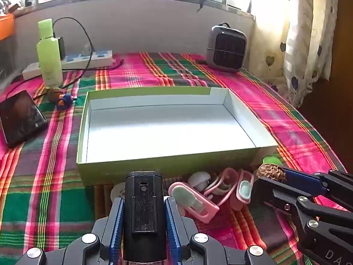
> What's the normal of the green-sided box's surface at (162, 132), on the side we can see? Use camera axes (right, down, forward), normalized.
(0.16, -0.75, -0.64)
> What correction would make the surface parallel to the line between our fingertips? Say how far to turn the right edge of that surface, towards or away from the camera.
turn it towards the camera by 1 degree
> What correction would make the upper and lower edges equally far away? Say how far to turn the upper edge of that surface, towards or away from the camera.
turn it towards the camera by 49 degrees
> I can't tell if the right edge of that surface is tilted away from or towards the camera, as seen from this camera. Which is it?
away
